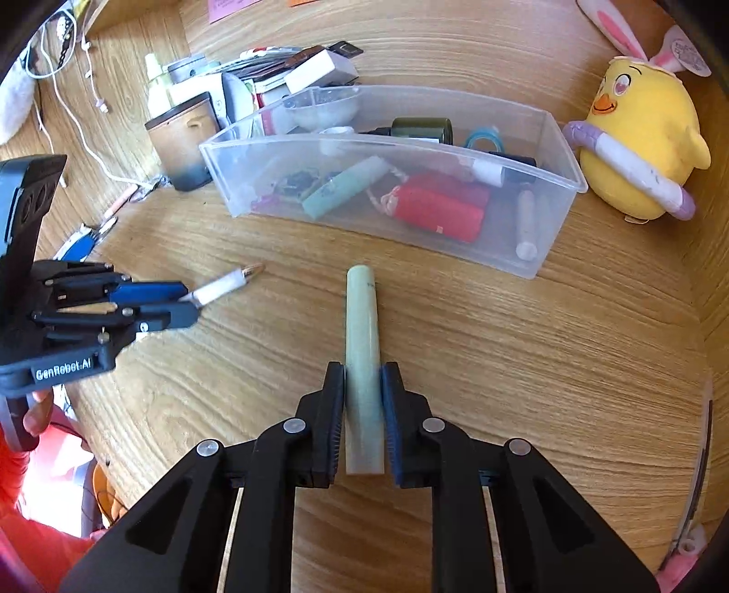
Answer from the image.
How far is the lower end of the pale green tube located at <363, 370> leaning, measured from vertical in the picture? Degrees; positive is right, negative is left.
2
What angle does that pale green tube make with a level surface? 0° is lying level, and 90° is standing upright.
0 degrees
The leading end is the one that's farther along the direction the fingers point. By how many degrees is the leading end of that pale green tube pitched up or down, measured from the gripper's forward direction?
39 degrees up
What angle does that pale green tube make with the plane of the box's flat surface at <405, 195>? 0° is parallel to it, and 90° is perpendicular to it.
63 degrees
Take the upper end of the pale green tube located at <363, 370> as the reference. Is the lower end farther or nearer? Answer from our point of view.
nearer
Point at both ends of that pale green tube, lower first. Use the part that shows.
<366, 474> and <360, 265>
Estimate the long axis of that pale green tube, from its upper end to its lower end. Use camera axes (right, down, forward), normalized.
(0.03, 0.79, -0.61)
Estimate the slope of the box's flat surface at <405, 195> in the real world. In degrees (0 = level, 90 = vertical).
85 degrees
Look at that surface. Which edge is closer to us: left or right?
the right edge
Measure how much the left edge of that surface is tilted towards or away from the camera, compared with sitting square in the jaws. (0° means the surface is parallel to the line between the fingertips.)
25 degrees away from the camera
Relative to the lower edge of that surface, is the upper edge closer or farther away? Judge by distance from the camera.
closer
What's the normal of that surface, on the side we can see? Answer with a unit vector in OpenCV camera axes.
(-0.41, 0.79, -0.45)
